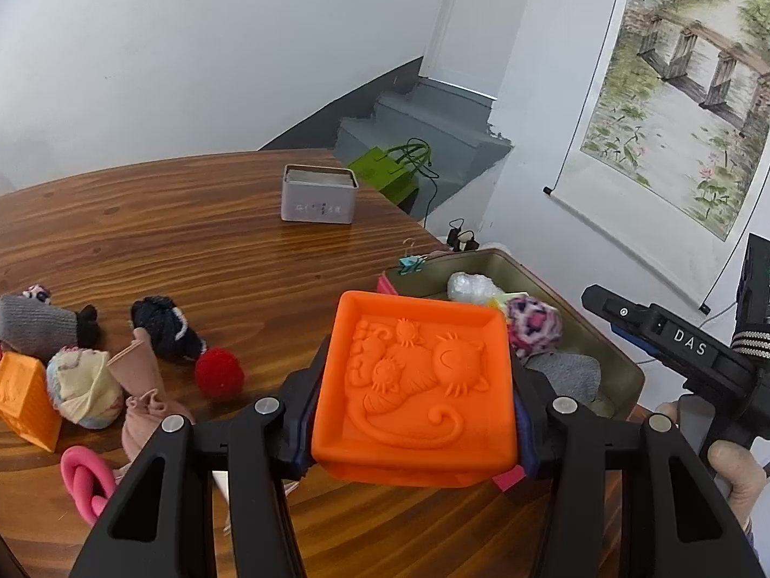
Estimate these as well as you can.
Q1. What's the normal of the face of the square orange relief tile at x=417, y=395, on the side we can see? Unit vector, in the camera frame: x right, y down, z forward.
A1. (0.02, -0.64, -0.77)

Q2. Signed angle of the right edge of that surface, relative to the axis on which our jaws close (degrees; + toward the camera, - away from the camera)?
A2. -4

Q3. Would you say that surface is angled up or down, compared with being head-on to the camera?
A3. Up.

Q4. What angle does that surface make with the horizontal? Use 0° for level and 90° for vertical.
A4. 14°.

